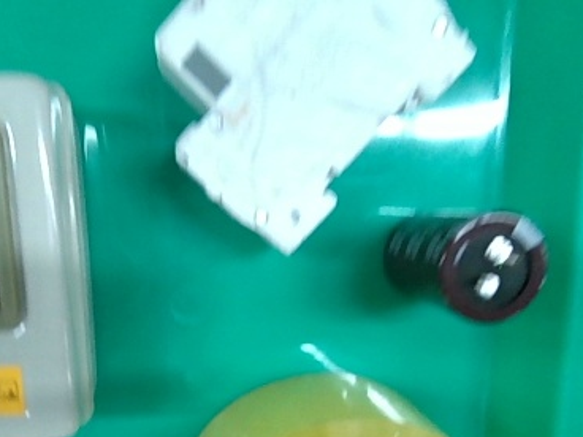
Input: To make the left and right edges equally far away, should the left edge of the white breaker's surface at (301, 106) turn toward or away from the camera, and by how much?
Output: turn it 10° away from the camera
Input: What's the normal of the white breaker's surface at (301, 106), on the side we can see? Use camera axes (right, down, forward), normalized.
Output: x=0.16, y=0.01, z=-0.99
